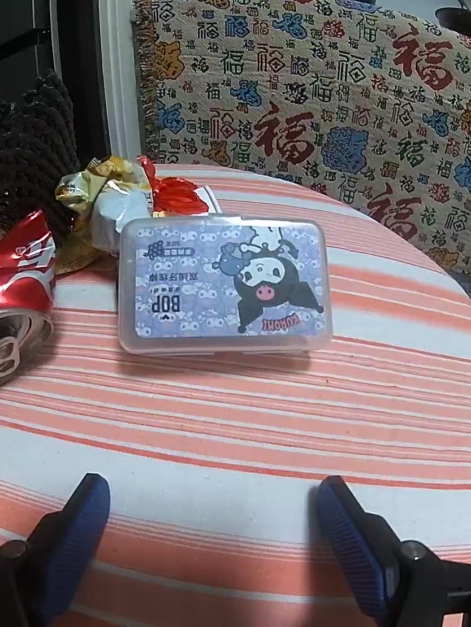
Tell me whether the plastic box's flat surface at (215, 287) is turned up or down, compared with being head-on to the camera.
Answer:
up
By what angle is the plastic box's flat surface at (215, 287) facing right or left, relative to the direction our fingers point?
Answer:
0 degrees
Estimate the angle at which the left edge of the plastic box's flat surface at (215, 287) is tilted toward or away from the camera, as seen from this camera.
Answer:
1 degree toward the camera
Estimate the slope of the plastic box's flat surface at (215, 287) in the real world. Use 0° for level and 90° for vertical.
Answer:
41 degrees
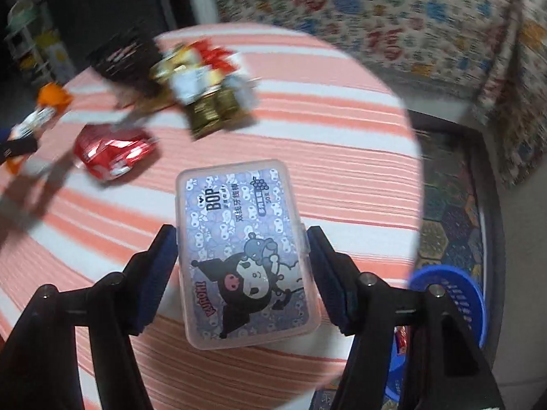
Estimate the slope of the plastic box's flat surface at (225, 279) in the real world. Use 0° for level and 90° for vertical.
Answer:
7 degrees
